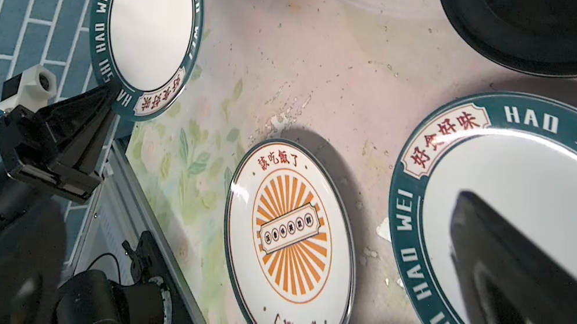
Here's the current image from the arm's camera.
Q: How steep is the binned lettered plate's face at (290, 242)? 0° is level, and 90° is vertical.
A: 1°.
